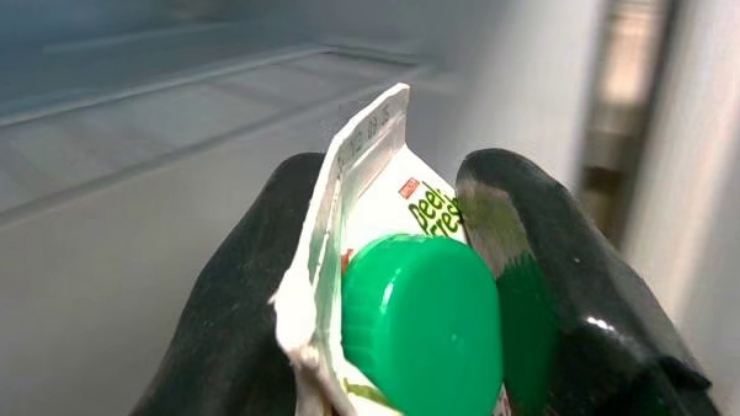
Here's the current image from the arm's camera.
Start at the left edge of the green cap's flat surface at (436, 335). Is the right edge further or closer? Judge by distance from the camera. Further.
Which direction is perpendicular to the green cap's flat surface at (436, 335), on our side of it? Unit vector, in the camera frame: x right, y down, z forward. x=0.45, y=-0.14, z=-0.88
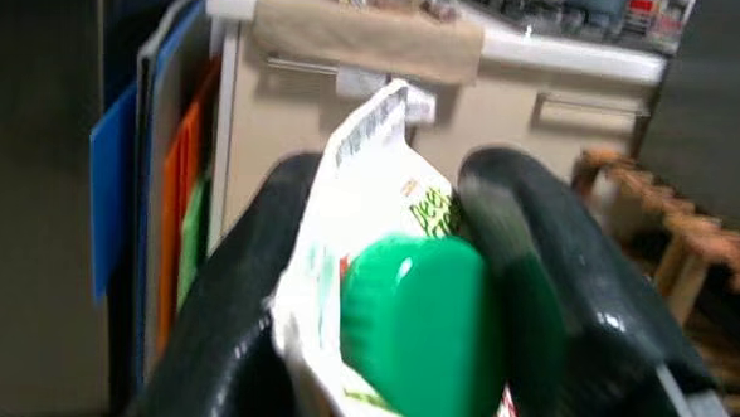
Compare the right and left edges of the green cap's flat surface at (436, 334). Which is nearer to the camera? Left.
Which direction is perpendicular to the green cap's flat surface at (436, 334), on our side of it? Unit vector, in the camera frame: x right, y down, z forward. x=0.38, y=-0.05, z=-0.92
